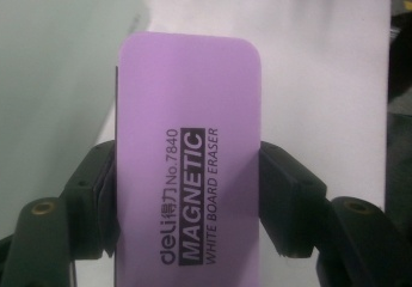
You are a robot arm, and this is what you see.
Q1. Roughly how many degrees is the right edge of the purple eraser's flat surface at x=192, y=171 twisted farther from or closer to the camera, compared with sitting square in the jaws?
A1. farther by 6°

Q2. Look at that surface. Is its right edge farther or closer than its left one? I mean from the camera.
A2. farther

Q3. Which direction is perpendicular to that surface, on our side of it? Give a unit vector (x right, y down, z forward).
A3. x=0.29, y=-0.03, z=-0.96

